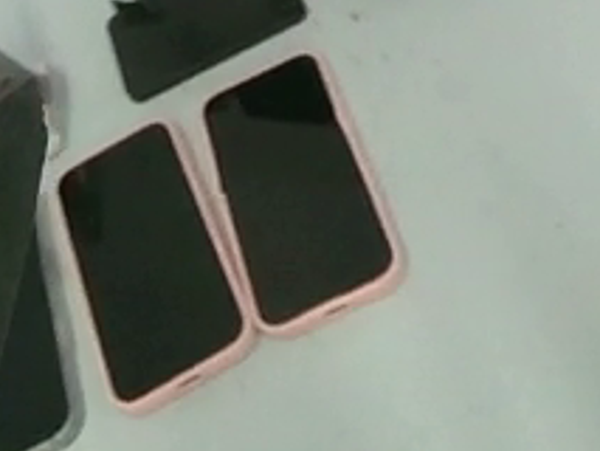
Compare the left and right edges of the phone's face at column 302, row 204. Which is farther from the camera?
Left
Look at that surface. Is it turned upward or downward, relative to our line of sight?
Up
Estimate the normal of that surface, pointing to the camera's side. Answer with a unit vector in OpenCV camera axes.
(-0.34, -0.46, -0.82)
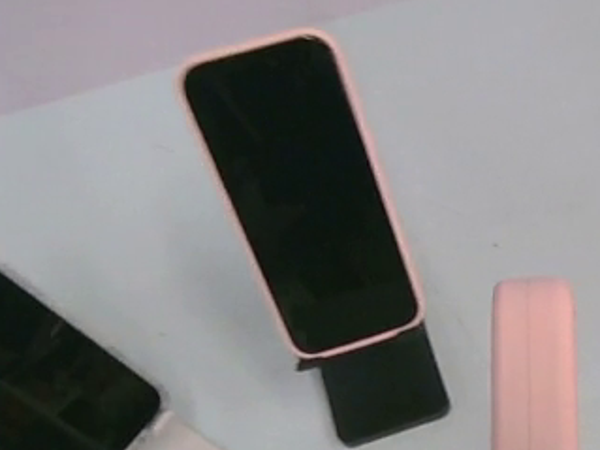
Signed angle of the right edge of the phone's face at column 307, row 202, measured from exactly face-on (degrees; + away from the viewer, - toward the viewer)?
-2
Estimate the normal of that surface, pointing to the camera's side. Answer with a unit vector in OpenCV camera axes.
(-0.04, 0.24, -0.97)
